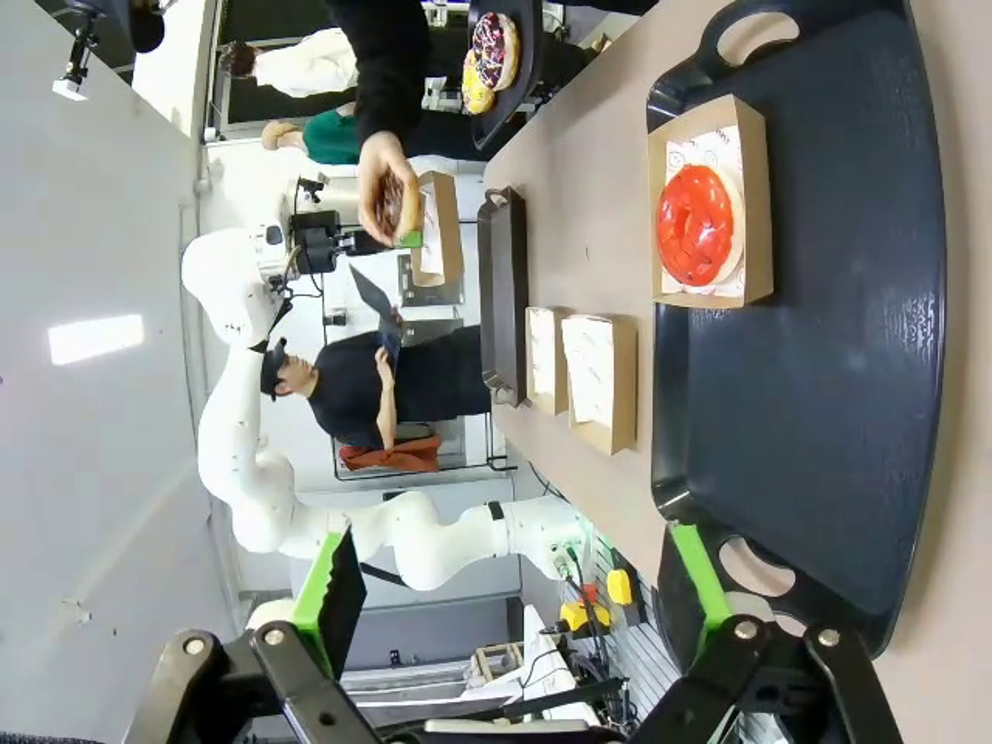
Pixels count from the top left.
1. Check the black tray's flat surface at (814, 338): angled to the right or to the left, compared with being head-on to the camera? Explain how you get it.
Normal (right, down, forward): x=-0.97, y=0.07, z=-0.24
Result: To the left
